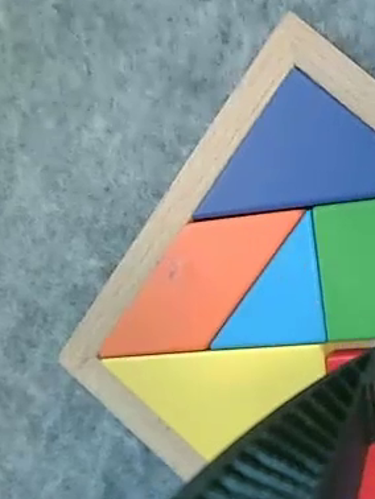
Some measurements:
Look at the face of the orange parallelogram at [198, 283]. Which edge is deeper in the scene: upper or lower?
Lower
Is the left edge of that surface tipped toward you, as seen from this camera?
Nope
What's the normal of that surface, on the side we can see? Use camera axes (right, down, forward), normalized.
x=-0.55, y=0.07, z=-0.83
